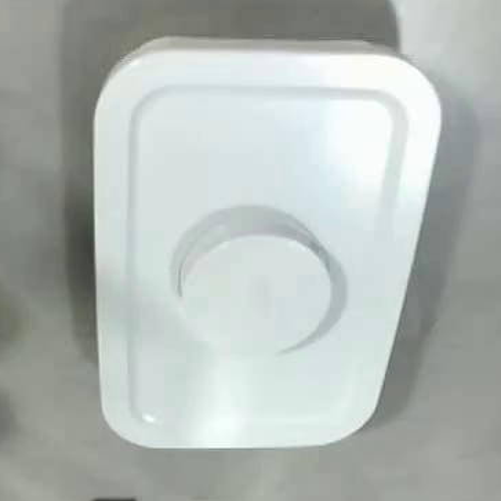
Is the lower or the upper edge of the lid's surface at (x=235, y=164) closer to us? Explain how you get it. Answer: Normal (right, down, forward): x=0.08, y=0.55, z=-0.83
Result: Upper
